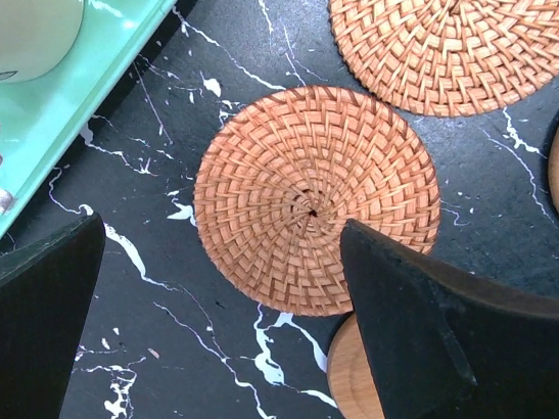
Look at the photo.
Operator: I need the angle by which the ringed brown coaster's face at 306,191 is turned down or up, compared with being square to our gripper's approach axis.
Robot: up by 38°
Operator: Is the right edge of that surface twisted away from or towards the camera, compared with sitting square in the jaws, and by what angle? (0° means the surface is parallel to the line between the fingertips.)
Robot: towards by 11°
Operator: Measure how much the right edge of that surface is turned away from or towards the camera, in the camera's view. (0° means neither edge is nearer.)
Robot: 0°
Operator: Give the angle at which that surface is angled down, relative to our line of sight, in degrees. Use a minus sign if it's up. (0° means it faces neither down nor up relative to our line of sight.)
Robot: 14
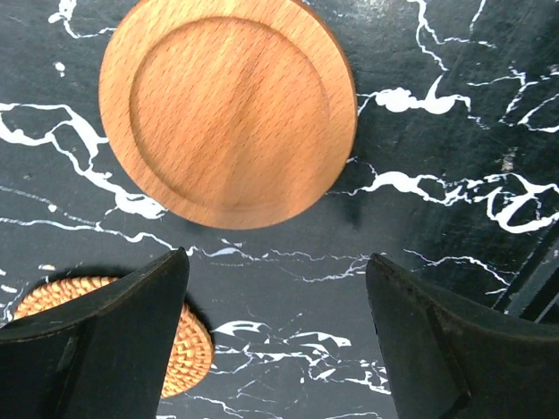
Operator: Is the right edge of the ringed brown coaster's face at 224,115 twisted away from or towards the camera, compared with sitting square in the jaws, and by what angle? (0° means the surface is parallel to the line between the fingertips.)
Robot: away by 2°
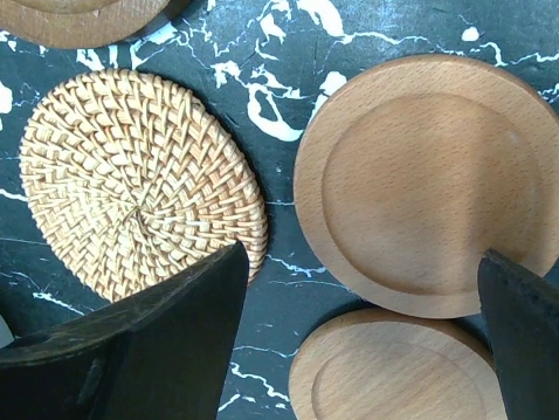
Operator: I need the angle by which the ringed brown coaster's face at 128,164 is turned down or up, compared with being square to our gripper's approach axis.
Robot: up by 27°
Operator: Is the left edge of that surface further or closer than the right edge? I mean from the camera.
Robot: further
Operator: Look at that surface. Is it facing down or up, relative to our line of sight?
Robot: down
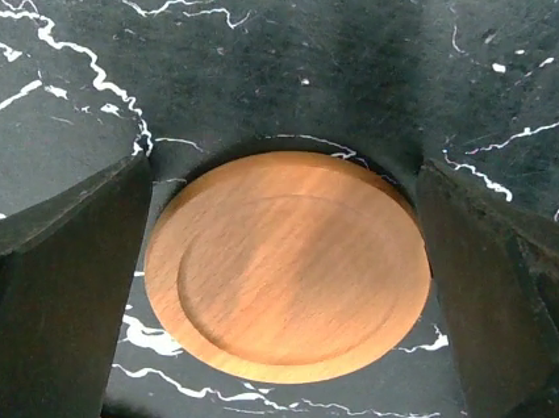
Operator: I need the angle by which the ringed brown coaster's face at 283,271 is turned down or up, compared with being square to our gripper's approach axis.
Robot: up by 26°
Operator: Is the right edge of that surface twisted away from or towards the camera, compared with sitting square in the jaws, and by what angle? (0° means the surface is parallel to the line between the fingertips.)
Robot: away by 1°
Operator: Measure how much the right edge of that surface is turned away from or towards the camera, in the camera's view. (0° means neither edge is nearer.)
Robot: 0°
